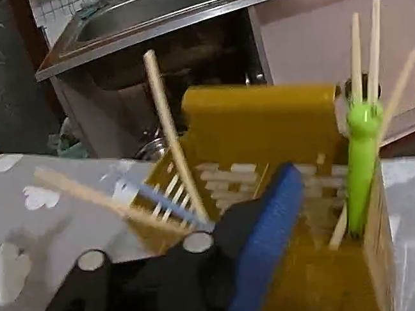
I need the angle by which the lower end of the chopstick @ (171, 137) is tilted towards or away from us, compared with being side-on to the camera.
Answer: 0 degrees
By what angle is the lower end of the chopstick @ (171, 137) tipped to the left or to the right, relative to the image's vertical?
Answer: right by 19 degrees
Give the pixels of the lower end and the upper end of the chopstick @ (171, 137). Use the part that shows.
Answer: (204, 221) and (147, 50)
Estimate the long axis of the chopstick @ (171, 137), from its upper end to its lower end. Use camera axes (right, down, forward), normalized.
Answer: [0.34, 0.94, 0.07]
